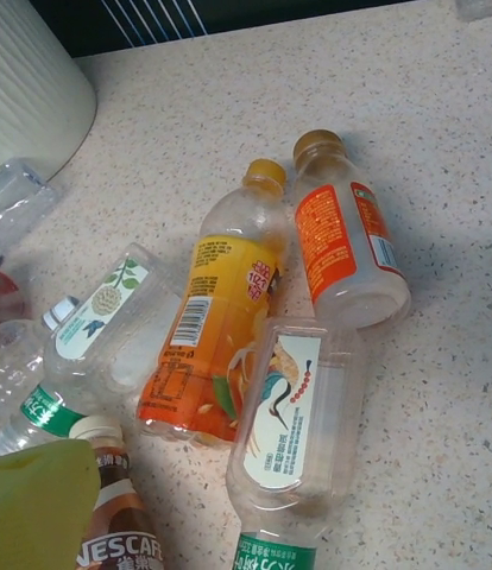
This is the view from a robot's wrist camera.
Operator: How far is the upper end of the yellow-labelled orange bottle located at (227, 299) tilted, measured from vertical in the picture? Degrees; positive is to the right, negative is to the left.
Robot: 19
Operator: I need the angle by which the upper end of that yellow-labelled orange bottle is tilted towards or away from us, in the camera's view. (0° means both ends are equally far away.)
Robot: 25 deg away.
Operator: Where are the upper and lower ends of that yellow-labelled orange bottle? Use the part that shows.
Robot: (274, 162) and (179, 443)
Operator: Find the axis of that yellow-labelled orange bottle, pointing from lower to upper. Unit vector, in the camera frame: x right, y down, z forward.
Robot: [0.28, -0.86, 0.43]
